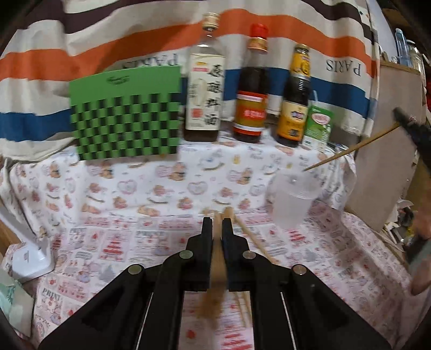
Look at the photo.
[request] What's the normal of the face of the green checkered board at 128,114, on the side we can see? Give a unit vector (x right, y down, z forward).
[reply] (0.25, 0.52, -0.82)
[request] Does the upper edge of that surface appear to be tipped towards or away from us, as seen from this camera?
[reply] Towards
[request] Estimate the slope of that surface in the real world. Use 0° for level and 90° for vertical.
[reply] 86 degrees
